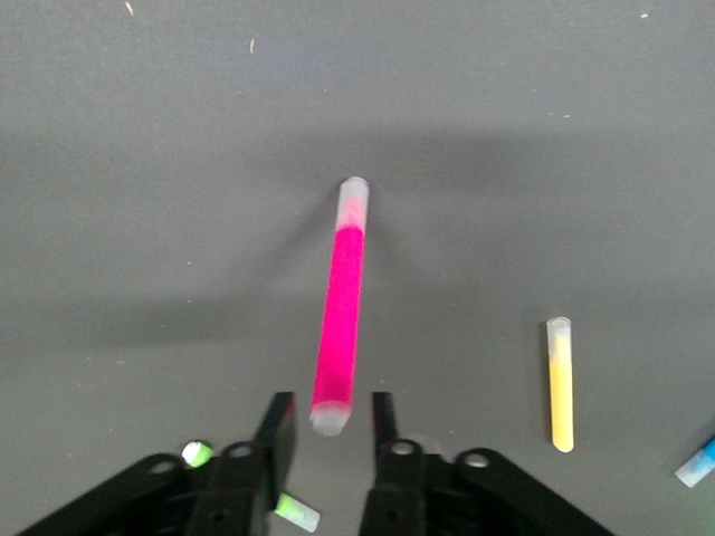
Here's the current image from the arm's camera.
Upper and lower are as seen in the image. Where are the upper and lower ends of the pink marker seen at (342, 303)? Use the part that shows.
(355, 177) and (328, 435)

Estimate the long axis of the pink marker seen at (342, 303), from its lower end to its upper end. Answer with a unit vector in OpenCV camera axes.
x=0.05, y=-0.64, z=0.76

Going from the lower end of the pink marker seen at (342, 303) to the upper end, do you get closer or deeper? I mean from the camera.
Deeper

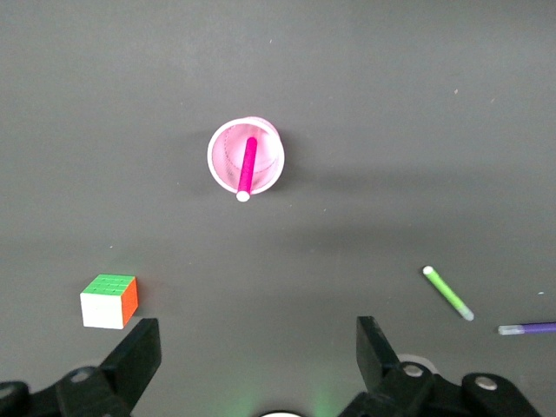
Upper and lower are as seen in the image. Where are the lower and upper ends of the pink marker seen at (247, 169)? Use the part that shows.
(242, 201) and (253, 137)

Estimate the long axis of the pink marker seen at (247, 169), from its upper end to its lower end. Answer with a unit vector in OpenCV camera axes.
x=-0.07, y=0.81, z=-0.58

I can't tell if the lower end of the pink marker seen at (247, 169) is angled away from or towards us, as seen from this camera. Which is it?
Towards us

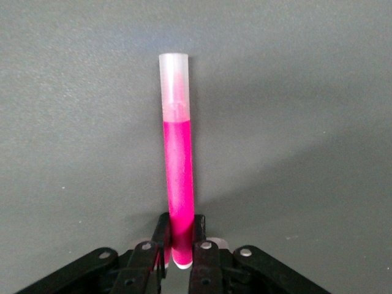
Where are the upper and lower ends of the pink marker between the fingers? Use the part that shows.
(173, 53) and (184, 269)

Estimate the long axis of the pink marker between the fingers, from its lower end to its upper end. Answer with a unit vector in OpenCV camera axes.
x=-0.03, y=-0.99, z=-0.16

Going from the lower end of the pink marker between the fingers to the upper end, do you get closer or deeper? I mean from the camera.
Closer

